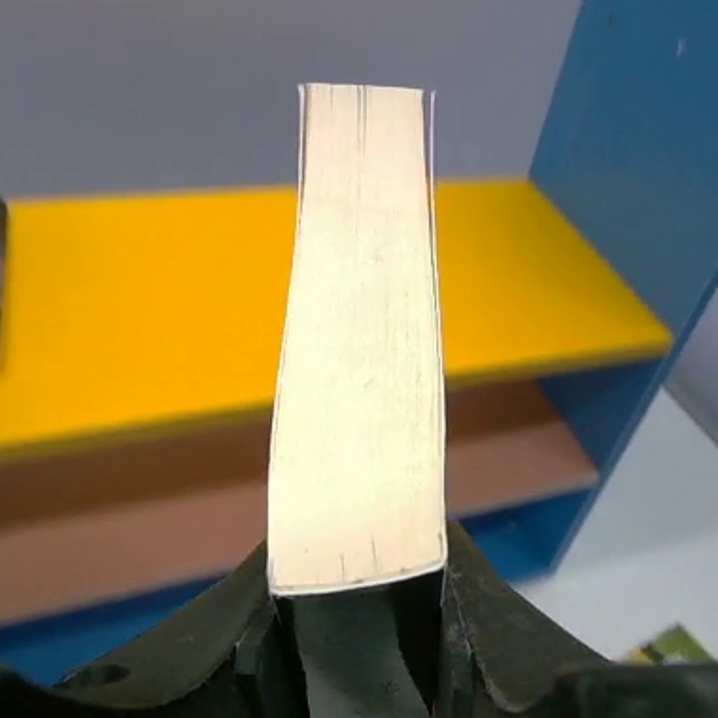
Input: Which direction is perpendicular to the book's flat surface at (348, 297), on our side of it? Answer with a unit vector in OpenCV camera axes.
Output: (-0.04, -0.56, -0.83)
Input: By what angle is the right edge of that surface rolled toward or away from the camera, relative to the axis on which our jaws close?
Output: 1 degree away.
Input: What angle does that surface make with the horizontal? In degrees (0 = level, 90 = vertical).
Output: 17 degrees.
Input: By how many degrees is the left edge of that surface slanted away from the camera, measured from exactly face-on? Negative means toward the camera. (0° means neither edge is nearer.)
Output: 3
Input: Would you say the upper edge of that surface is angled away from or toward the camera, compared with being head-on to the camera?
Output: Away.
